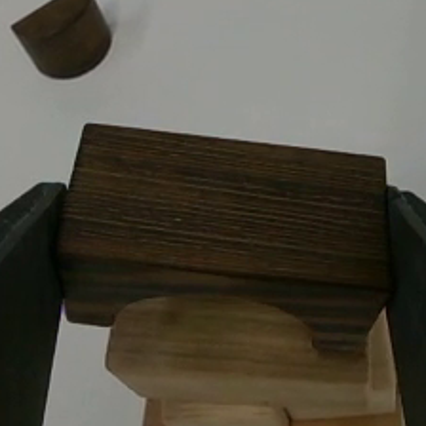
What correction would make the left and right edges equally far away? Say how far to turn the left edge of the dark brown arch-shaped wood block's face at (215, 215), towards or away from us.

Turn it away from us by 2°

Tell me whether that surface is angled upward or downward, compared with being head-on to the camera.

Up

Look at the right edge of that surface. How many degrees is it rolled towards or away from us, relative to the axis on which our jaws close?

Away by 3°

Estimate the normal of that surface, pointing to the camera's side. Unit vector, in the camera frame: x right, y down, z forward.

(0.04, -0.44, -0.90)

